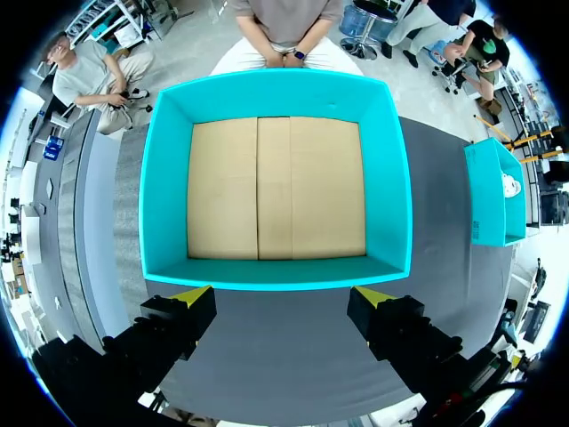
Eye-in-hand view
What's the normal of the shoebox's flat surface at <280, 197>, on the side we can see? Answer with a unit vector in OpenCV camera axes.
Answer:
x=0.02, y=-0.03, z=-1.00
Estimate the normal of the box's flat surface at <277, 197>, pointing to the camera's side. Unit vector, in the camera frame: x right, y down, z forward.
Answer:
x=0.02, y=-0.03, z=-1.00
